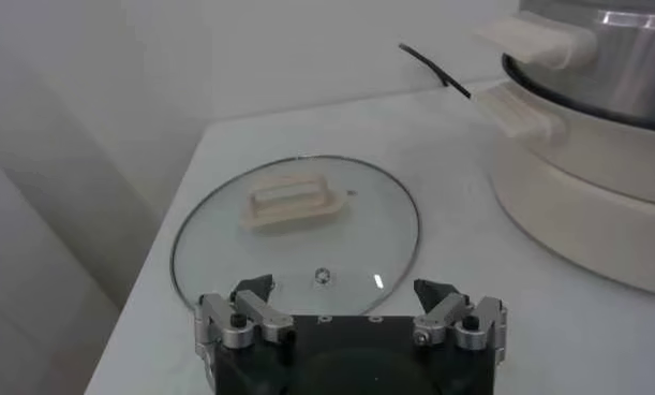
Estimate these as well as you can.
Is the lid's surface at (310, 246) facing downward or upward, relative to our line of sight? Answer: up
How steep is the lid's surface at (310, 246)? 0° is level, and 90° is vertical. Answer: 0 deg
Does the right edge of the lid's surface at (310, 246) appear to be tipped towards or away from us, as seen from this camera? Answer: towards
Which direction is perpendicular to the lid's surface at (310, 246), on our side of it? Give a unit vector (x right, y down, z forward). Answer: (-0.13, -0.77, -0.62)
